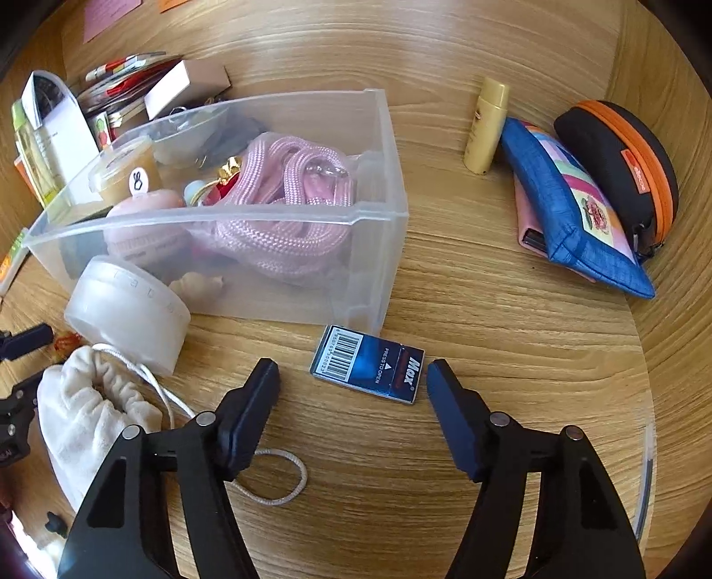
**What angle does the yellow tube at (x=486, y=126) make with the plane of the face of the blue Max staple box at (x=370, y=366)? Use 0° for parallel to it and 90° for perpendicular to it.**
86°

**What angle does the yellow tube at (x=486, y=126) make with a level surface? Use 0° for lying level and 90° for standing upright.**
87°

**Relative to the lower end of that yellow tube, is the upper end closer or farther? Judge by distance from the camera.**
closer

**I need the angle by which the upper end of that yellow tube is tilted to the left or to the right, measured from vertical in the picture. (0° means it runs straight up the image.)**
to the right by 12°

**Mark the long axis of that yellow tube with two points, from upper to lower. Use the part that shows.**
(x=495, y=79) and (x=474, y=174)

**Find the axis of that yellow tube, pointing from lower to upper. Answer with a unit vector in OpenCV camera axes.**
x=-0.01, y=-0.60, z=-0.80

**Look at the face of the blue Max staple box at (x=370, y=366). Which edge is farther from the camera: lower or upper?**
the upper edge

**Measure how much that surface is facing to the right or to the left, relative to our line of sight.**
to the right by 5°

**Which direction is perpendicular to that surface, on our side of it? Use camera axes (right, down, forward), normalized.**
x=0.03, y=-0.56, z=-0.83

